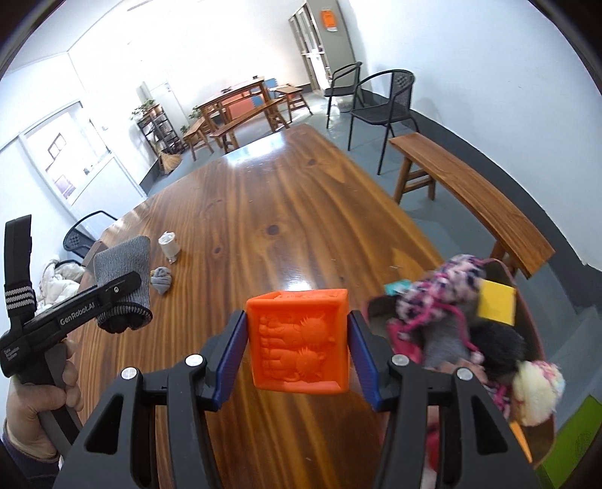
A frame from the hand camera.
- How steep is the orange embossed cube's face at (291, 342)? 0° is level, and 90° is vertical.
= 30 degrees
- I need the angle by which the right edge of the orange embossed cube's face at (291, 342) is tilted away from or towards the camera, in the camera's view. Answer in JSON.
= {"direction": "towards", "degrees": 11}
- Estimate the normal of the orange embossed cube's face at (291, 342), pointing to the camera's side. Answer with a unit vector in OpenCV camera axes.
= [-0.15, -0.18, -0.97]
